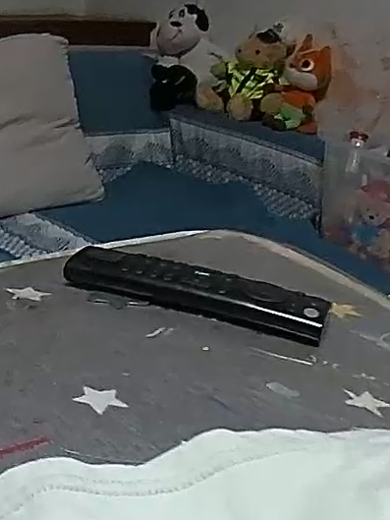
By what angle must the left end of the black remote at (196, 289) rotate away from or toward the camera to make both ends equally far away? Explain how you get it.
Ends: left (65, 259); right (325, 326)
Axis, right to left (right, down, forward): [-0.93, -0.23, 0.29]
Result: turn it toward the camera by 17 degrees
